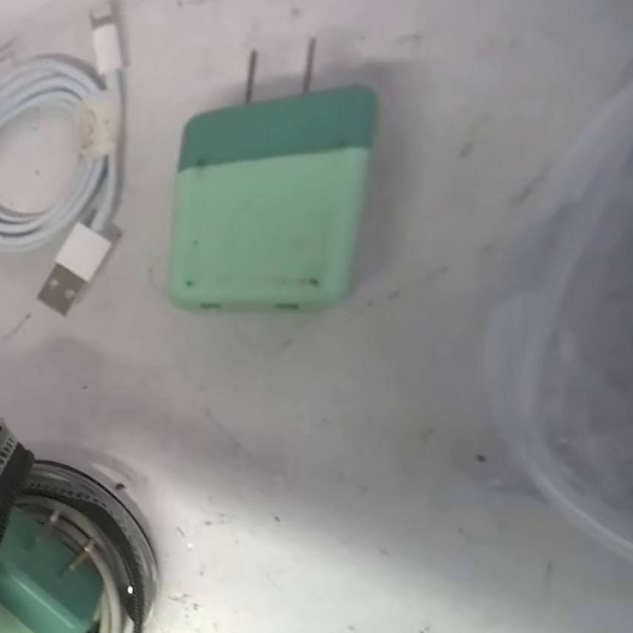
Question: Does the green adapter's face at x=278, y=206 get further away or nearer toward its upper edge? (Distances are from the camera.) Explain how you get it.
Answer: Normal (right, down, forward): (0.07, -0.10, -0.99)
Result: Further away.

